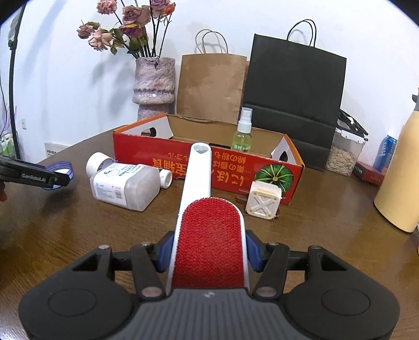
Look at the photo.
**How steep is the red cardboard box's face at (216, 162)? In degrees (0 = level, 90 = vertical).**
88°

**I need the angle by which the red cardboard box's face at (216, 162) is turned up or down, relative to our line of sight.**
down by 23°

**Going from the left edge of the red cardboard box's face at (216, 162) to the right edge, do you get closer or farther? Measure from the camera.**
closer

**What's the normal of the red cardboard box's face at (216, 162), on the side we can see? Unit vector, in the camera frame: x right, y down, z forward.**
x=-0.25, y=0.41, z=-0.88

